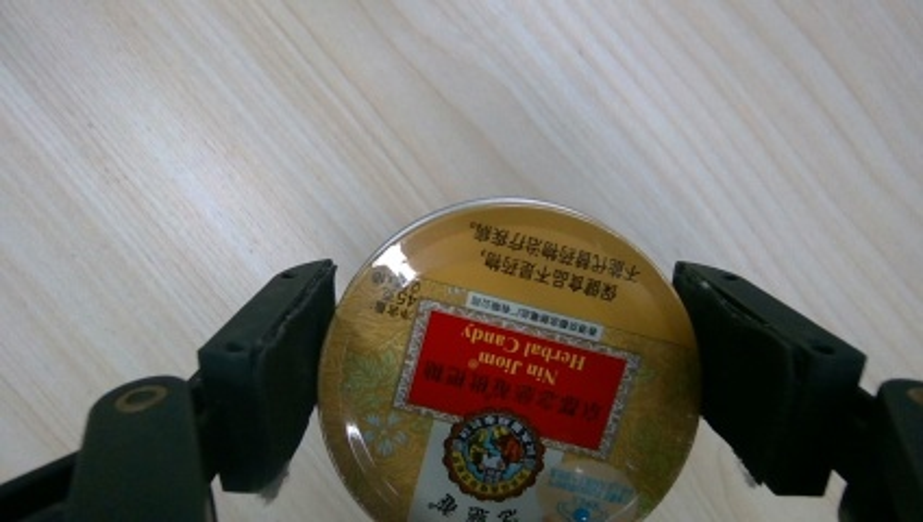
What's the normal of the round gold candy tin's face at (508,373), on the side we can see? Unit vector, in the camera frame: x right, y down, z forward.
[0.02, 0.05, -1.00]
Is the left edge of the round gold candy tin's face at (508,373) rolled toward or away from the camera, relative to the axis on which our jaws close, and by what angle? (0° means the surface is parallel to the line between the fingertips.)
1° toward
